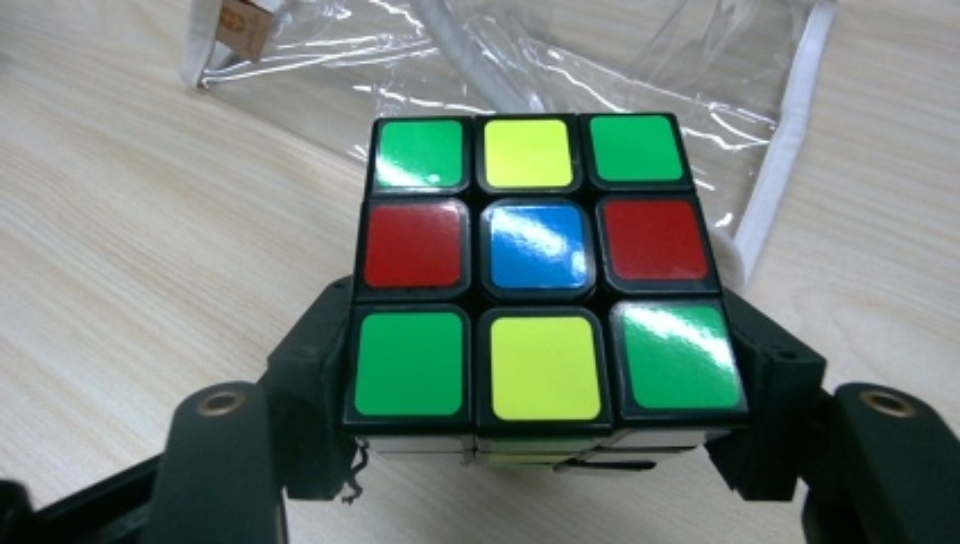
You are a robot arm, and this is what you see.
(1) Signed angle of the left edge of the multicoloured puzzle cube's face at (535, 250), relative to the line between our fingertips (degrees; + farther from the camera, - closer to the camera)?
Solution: 1
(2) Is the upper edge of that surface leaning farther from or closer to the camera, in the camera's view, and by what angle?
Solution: 28 degrees farther.
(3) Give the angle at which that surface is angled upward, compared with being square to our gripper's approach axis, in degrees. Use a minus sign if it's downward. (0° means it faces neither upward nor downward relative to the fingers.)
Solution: 43
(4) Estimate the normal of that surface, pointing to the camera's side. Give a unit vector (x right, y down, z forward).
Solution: [-0.01, -0.42, -0.91]
